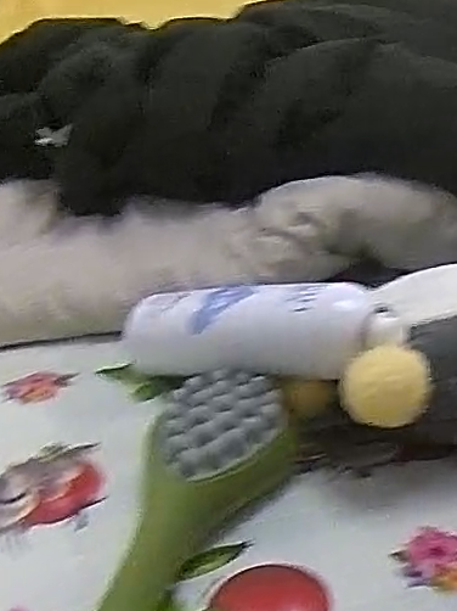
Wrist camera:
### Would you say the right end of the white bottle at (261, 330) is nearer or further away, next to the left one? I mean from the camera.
Nearer.

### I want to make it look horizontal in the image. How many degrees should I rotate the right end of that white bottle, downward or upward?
Turn it 2° down.

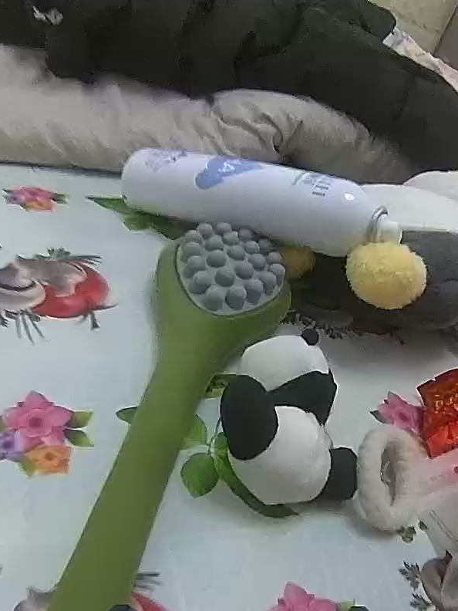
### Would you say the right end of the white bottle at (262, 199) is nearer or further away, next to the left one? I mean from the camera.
Nearer.

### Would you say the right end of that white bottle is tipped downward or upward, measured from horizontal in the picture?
Down.

